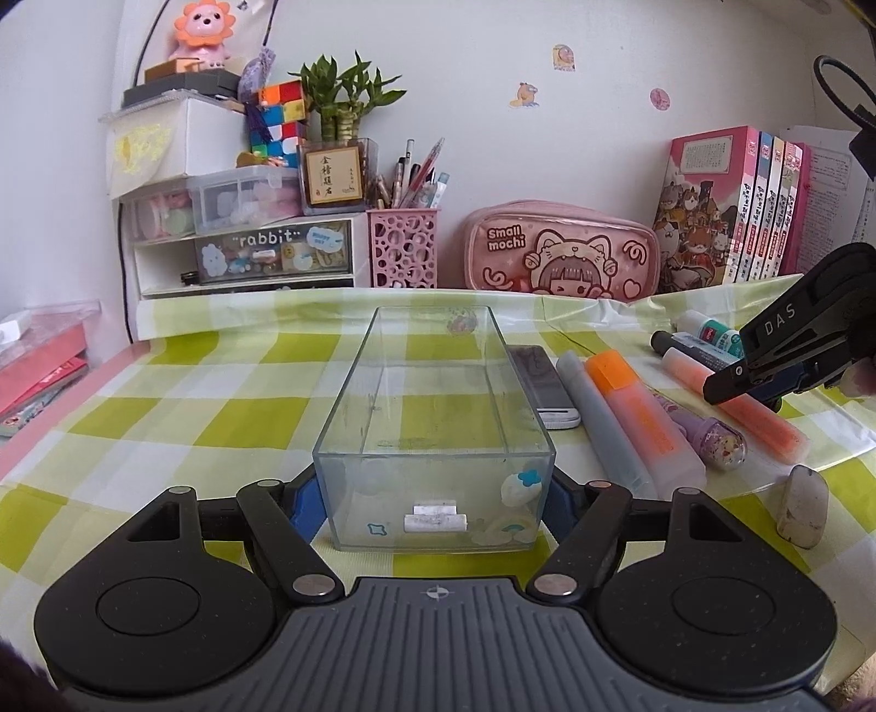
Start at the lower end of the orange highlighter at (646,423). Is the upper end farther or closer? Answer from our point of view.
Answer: Farther
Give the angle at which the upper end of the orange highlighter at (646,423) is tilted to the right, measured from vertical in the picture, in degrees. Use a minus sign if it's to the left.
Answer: -33
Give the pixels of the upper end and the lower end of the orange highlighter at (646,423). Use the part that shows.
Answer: (597,352) and (691,497)
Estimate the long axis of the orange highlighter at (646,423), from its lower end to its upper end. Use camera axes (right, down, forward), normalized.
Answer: [0.00, -0.46, 0.89]
